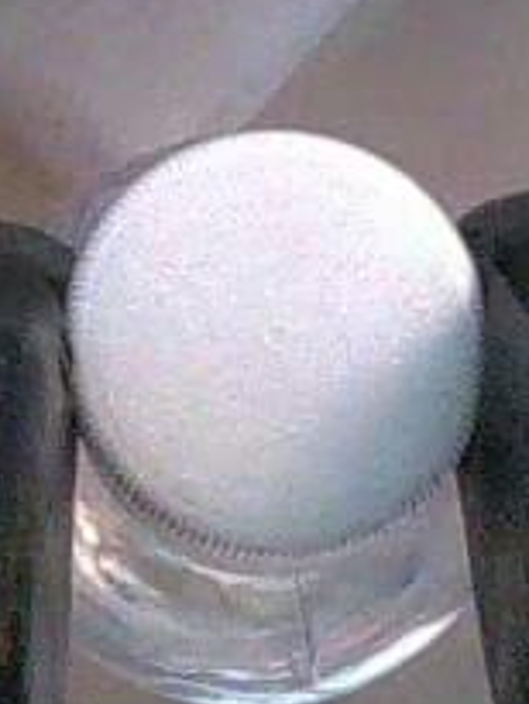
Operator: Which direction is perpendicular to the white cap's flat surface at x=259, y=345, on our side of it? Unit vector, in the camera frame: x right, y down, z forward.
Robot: [-0.09, 0.20, -0.98]
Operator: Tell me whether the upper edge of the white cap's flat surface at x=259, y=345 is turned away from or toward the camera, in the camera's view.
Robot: Toward the camera
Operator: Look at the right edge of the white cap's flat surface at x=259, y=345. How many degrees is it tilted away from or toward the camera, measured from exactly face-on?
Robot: 6 degrees toward the camera
